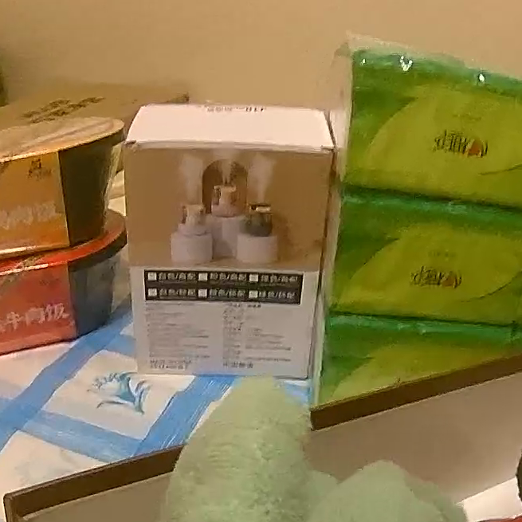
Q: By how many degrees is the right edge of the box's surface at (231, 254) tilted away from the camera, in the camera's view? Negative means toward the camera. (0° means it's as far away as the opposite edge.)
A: -3
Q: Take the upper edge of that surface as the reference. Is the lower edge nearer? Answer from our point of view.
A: no
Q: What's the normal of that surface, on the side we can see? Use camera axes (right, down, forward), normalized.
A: [-0.01, 0.44, -0.90]
